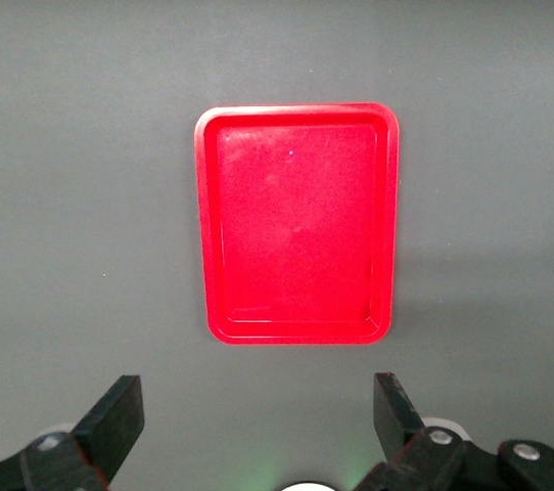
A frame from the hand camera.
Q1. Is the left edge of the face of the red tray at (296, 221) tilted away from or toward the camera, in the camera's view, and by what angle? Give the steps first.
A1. Normal (right, down, forward): (-0.06, 0.22, -0.97)
Result: 1 deg away from the camera

